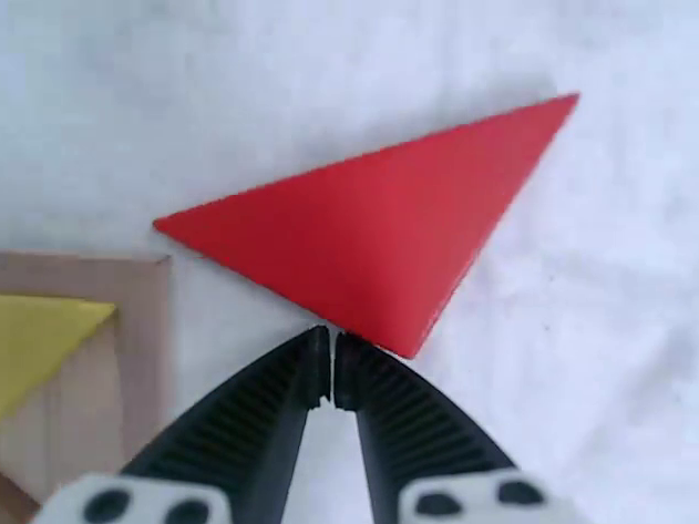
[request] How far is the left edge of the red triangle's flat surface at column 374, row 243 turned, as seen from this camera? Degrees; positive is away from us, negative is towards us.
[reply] 4
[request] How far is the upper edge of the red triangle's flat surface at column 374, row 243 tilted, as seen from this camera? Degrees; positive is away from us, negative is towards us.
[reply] -5
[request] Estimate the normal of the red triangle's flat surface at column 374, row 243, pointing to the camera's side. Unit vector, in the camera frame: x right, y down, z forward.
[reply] x=-0.12, y=0.12, z=-0.99
